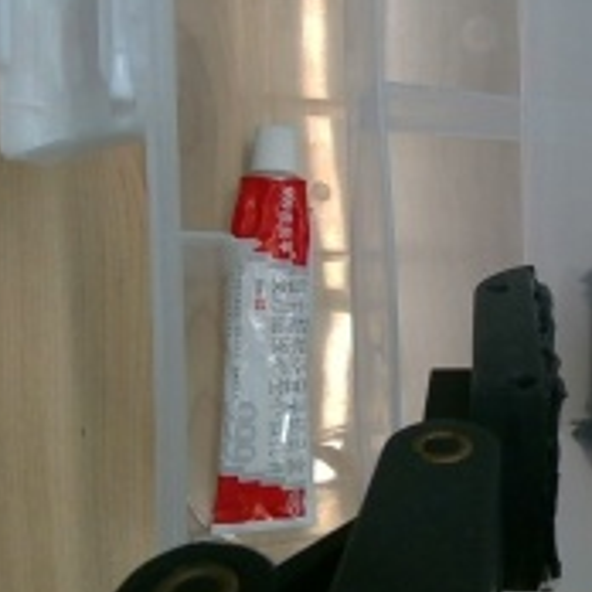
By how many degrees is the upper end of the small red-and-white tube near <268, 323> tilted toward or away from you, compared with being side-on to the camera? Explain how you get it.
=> Ends: upper <273, 126>; lower <264, 527>
Axis, lower to upper (right, down, forward): (0.02, -1.00, -0.02)
Result: toward by 4°
